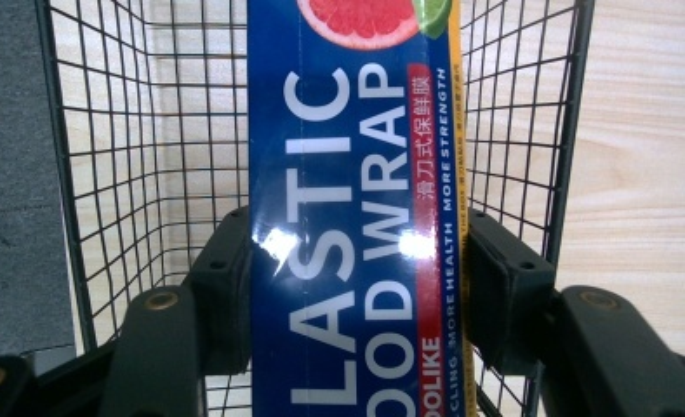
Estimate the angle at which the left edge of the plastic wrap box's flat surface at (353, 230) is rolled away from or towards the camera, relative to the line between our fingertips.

2° away

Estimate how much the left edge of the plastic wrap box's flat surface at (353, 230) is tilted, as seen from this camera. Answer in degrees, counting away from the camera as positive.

-3

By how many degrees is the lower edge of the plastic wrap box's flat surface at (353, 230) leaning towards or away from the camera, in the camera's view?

3° away

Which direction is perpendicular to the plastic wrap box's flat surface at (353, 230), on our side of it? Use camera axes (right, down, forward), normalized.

x=0.03, y=0.00, z=-1.00

